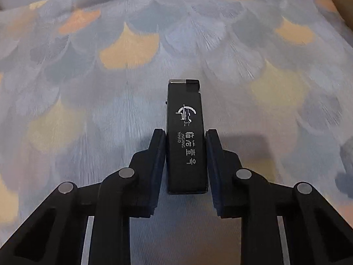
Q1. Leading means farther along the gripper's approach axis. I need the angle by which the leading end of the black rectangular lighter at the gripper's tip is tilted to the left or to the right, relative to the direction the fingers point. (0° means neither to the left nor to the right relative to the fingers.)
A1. 1° left

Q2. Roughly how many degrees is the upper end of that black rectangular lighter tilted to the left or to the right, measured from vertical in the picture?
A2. 2° left

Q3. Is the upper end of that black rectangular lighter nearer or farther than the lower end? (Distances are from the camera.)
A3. farther

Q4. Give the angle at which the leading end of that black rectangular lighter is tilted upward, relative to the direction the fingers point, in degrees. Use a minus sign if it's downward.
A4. 30

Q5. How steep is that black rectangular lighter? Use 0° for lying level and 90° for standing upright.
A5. 8°

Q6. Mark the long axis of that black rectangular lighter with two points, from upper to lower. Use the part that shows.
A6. (184, 78) and (189, 195)

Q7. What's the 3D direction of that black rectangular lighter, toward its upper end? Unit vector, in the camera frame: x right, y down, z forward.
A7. [0.00, -0.86, 0.50]

